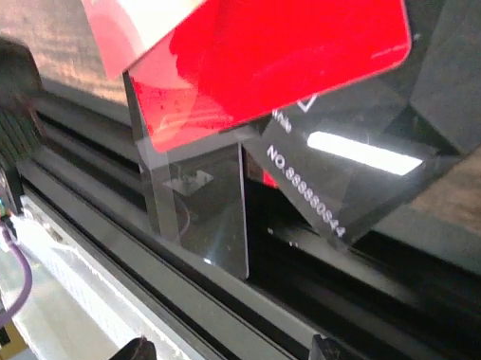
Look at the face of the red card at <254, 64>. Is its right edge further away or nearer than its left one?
Nearer
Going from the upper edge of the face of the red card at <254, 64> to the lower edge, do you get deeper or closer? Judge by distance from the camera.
Deeper
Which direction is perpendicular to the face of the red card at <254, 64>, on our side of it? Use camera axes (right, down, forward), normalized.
[-0.68, 0.32, -0.66]
